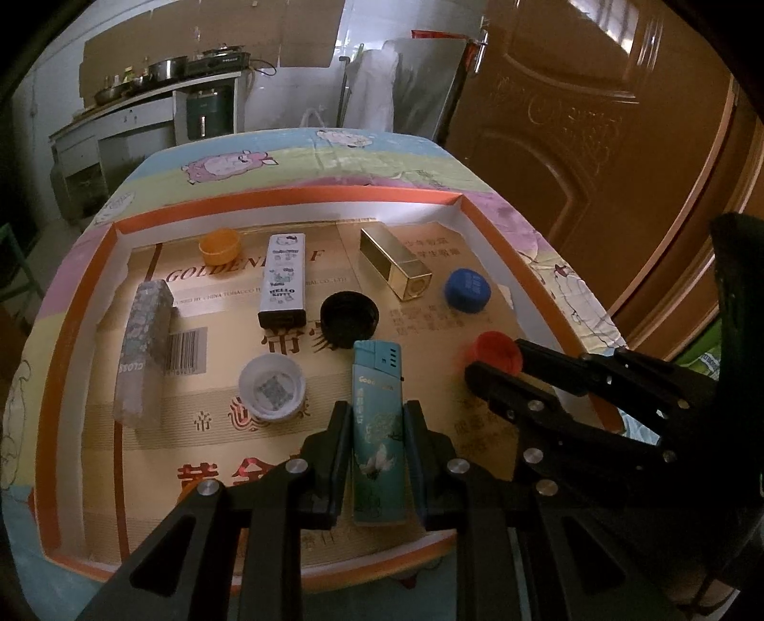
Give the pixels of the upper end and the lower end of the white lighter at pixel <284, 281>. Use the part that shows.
<289, 231> and <281, 330>

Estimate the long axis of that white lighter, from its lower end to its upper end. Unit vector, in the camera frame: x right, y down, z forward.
x=-0.18, y=-0.72, z=0.67

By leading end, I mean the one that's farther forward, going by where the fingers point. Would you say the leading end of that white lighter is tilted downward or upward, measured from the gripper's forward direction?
Up.

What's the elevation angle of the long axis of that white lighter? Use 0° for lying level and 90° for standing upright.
2°.

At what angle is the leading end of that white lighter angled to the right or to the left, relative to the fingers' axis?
Left by 12°.

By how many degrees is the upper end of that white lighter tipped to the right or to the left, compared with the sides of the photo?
Right by 5°.

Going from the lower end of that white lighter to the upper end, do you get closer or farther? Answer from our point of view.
Farther.

